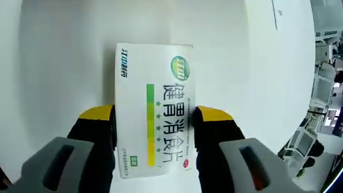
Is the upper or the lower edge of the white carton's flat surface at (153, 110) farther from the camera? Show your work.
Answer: Normal (right, down, forward): x=0.28, y=0.11, z=-0.95
Result: the lower edge
